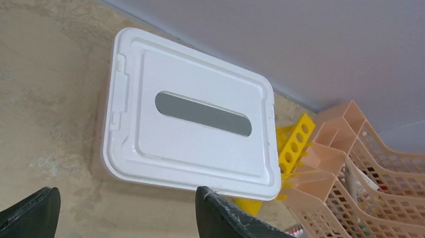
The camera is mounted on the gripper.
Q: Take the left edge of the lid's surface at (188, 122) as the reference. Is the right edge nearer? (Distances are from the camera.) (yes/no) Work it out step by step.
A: Normal (right, down, forward): x=0.62, y=-0.32, z=-0.72
Result: No.
